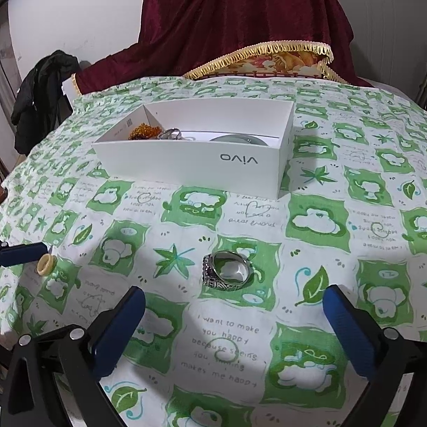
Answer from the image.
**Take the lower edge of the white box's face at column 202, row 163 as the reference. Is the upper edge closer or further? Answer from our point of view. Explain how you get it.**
Normal (right, down, forward): x=-0.37, y=0.72, z=-0.59
Result: closer

